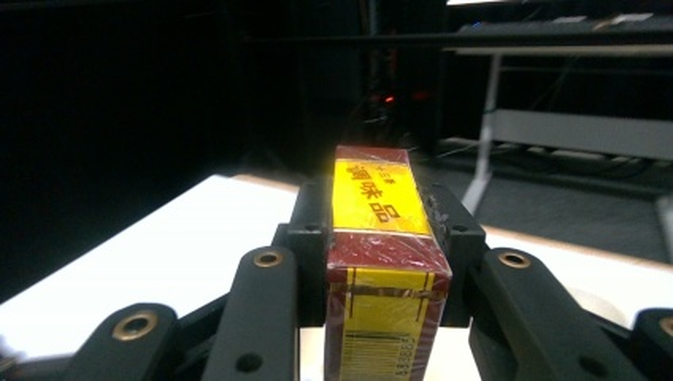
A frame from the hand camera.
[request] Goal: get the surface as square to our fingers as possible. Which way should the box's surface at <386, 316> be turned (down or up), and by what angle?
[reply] turn it up by 10 degrees
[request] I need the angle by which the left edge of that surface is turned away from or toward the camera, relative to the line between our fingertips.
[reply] away from the camera by 1 degree
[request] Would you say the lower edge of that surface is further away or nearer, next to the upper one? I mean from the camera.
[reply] further away
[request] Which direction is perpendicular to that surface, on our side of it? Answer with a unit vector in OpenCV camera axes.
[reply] [-0.02, 0.46, -0.89]
